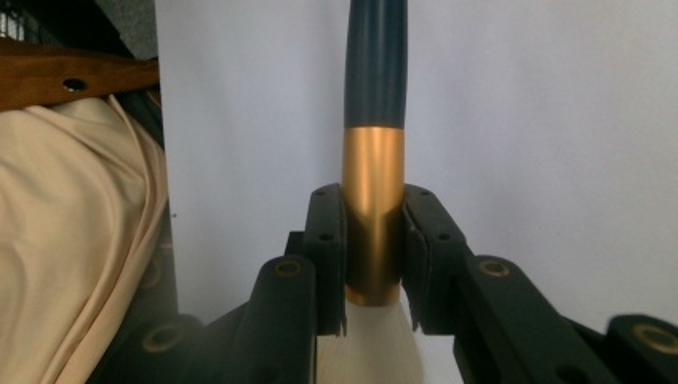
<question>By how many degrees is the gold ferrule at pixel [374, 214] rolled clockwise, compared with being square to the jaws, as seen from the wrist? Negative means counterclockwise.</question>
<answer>-1</answer>
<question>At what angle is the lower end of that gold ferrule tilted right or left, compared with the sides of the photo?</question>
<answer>0 degrees</answer>
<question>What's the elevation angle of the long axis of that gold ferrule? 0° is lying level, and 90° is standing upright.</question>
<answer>16 degrees</answer>
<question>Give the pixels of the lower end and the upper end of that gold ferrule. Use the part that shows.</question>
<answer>[373, 305] and [374, 127]</answer>
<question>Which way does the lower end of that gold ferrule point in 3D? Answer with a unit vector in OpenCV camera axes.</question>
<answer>[0.00, 1.00, 0.06]</answer>
